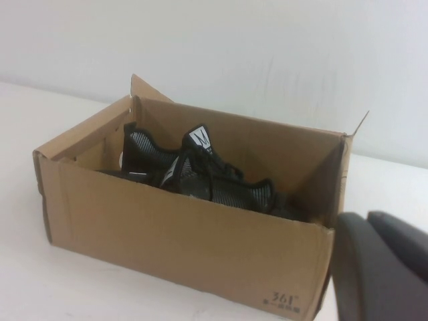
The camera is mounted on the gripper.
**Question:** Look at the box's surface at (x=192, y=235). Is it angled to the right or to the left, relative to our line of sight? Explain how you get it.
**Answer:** Normal (right, down, forward): [-0.34, 0.46, -0.82]
Result: To the left.

